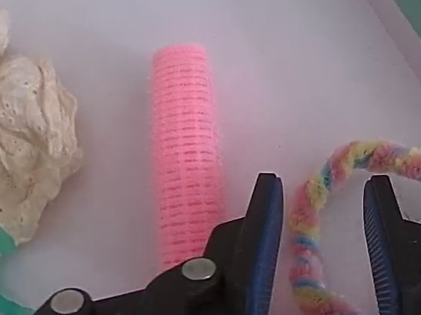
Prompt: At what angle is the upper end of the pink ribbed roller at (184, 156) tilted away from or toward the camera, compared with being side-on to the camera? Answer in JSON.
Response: {"direction": "away", "degrees": 26}

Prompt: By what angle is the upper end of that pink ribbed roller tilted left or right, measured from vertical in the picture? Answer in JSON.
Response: {"direction": "left", "degrees": 3}

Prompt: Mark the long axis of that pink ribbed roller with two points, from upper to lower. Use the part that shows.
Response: (181, 45) and (192, 268)

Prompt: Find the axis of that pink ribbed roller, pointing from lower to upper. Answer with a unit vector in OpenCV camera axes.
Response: [-0.06, -0.91, 0.41]

